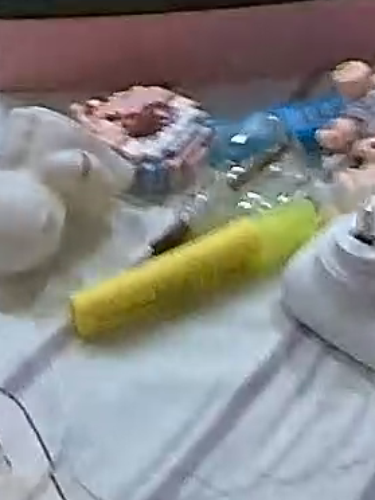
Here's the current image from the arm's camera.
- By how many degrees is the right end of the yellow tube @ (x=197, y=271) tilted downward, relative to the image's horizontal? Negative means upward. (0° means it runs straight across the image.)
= -24
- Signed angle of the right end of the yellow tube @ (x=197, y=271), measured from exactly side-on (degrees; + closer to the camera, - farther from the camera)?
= -18
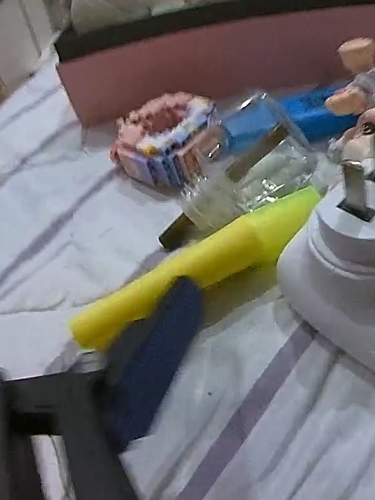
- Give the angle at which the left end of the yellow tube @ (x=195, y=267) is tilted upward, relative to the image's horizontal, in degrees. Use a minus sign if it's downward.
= -28
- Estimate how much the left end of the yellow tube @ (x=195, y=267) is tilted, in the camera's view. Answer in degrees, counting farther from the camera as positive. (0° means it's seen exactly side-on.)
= -2
